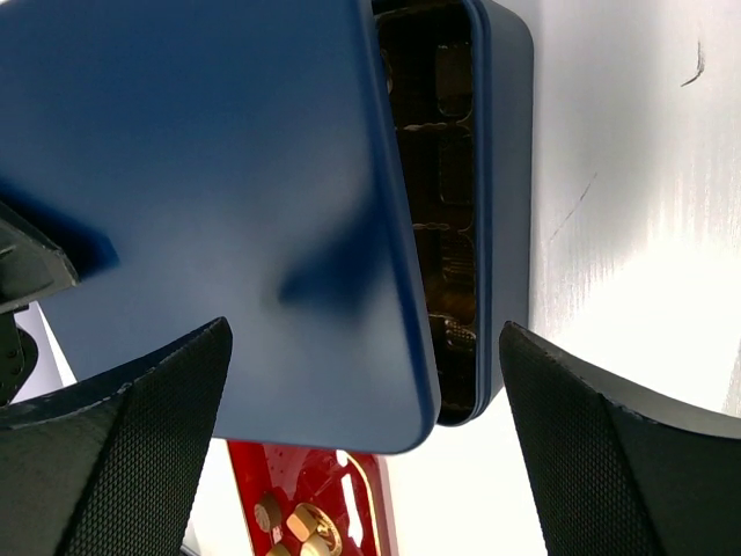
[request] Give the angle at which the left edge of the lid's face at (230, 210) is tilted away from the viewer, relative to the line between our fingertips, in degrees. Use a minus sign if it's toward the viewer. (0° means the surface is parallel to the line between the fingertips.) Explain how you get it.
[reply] Normal (right, down, forward): (-0.36, 0.38, -0.85)
Line between the fingertips: (1.00, 0.01, 0.00)
Result: 21
